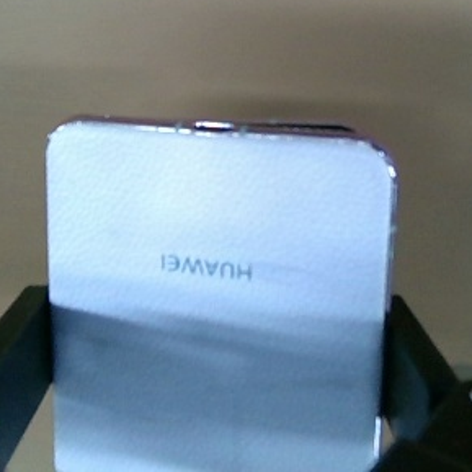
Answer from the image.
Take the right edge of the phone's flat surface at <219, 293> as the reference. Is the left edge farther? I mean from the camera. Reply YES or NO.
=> YES
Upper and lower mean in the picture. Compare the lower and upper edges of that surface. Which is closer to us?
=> Upper
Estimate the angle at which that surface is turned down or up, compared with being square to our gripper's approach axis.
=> Up by 2°
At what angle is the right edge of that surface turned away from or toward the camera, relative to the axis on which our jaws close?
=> Toward by 9°
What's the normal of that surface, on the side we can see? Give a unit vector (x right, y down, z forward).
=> (-0.20, 0.32, -0.93)
